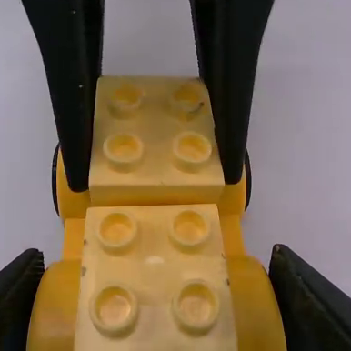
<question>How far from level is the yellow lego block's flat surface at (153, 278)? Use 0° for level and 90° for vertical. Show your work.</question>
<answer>Normal (right, down, forward): (0.06, -0.49, -0.87)
Up: (0.02, -0.55, -0.84)
Result: 4°</answer>
